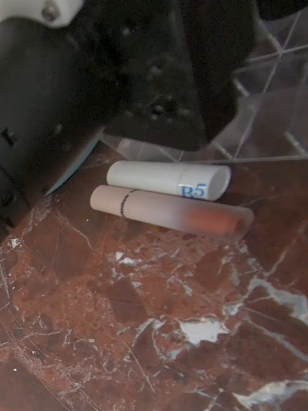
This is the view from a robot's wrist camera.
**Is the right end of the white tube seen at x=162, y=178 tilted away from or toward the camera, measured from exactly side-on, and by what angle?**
toward the camera by 33 deg

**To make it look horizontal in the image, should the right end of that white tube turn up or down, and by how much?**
turn it up by 6 deg

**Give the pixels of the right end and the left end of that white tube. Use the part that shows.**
x=228, y=184 and x=107, y=172

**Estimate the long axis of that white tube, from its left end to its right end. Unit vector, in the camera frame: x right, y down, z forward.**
[0.81, 0.23, -0.54]

